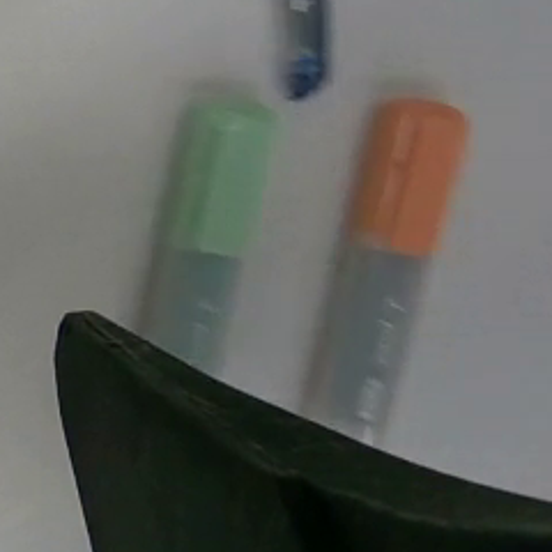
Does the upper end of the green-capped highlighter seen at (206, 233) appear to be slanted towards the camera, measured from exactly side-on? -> Yes
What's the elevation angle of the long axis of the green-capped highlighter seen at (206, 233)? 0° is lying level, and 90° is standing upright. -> 8 degrees
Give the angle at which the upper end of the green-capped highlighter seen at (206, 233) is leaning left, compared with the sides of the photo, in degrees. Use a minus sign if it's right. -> -13
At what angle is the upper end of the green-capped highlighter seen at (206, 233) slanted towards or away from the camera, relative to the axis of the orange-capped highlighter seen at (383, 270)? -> Away from the camera by 3 degrees
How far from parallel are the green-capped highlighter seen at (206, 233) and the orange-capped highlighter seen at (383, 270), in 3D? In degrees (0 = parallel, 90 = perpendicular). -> 4 degrees
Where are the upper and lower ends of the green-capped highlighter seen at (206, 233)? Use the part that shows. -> (236, 99) and (176, 364)
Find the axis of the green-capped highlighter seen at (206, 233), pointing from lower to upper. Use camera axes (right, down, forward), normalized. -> x=0.22, y=-0.94, z=-0.26
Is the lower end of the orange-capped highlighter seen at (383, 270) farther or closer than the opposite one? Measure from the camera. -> Farther
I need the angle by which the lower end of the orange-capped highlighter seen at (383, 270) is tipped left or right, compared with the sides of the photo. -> Left by 13 degrees
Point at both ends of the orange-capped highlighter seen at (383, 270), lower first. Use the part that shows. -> (343, 435) and (424, 100)
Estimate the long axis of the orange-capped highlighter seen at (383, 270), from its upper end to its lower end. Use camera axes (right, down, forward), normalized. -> x=-0.18, y=0.93, z=0.31
